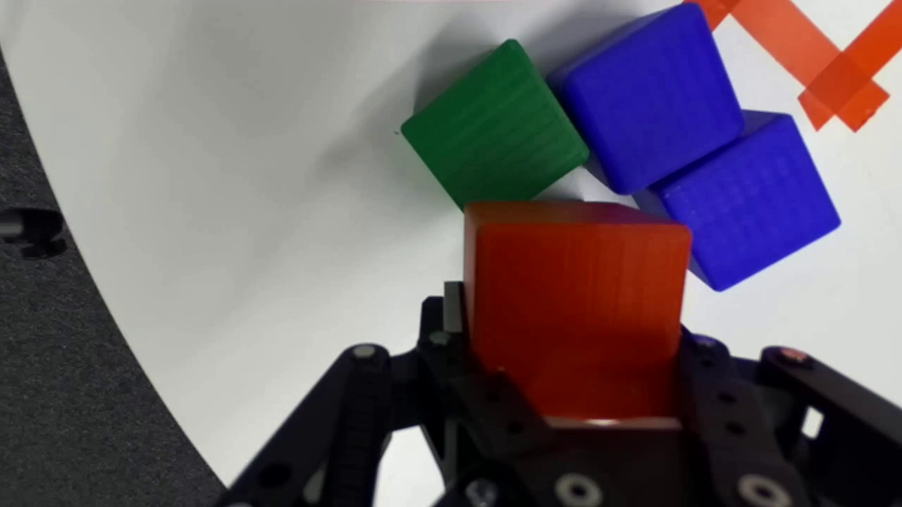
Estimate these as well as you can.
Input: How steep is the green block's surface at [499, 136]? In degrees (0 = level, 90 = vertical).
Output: 1°
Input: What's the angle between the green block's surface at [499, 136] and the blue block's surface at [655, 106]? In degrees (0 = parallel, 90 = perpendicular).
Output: 1°
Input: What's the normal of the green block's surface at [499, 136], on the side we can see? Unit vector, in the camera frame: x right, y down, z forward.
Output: [-0.04, 0.36, -0.93]
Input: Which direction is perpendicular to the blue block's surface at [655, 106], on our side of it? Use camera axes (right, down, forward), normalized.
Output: [-0.02, 0.34, -0.94]
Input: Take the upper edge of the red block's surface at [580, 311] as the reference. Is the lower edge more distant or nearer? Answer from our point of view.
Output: more distant
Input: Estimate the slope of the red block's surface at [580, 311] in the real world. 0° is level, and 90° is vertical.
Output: 7°
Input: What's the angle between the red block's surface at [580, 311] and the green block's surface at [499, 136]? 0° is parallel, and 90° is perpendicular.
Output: 8°
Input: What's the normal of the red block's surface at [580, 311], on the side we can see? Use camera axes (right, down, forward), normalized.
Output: [-0.02, 0.23, -0.97]
